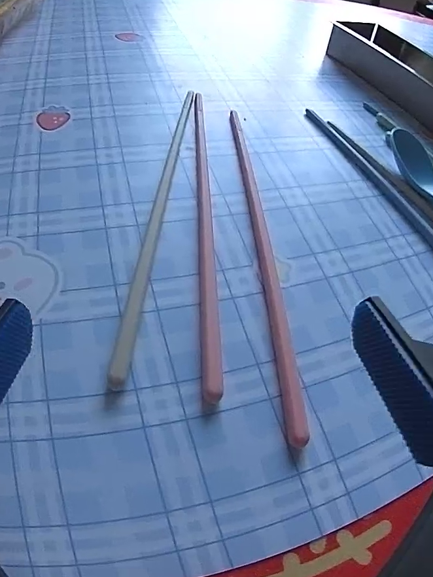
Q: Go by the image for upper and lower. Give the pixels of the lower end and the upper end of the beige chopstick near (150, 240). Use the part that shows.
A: (113, 390) and (190, 91)
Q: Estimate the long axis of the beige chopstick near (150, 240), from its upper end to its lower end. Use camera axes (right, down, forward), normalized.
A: (-0.08, 0.81, -0.58)
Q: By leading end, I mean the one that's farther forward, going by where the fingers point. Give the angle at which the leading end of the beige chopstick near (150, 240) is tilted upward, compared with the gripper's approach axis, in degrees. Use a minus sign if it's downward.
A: 26
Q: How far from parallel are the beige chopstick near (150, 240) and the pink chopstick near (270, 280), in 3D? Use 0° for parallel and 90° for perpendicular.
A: 10 deg
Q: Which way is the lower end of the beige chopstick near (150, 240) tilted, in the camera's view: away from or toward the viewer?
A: Toward the viewer
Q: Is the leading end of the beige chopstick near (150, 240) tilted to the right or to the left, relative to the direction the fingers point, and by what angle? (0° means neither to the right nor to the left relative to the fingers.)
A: To the right by 8 deg
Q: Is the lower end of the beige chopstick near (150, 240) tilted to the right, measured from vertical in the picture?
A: No
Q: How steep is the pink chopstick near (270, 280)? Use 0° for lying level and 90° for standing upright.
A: 1 deg
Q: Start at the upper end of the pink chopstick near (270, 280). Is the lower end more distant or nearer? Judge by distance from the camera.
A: Nearer
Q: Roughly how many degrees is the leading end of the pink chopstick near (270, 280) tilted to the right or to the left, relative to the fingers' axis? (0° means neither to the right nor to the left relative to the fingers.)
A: To the left by 3 deg
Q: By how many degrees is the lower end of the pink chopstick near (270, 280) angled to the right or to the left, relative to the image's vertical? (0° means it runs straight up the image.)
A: To the right by 11 deg
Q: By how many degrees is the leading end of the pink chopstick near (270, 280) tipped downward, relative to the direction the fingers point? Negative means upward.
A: -28
